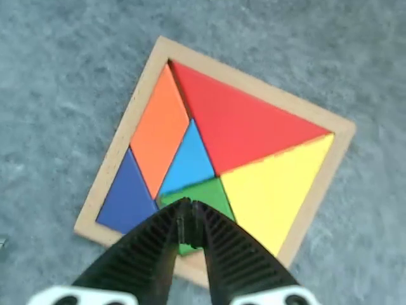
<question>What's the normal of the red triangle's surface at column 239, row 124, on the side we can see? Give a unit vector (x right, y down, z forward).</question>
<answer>(0.00, 0.05, -1.00)</answer>
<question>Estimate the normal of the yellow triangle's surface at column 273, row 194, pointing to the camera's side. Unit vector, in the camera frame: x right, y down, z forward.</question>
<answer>(0.02, 0.08, -1.00)</answer>
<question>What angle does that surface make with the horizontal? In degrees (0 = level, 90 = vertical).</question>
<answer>1°</answer>
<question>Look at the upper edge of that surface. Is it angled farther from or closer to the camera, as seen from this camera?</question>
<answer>closer to the camera</answer>
